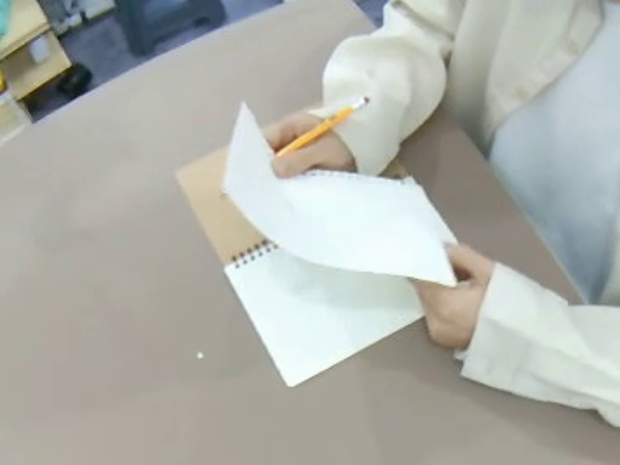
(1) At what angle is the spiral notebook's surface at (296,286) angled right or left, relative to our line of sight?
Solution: 8 deg left
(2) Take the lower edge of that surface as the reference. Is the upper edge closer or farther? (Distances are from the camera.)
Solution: farther
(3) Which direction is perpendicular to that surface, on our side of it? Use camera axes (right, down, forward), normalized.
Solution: [-0.11, -0.51, -0.85]
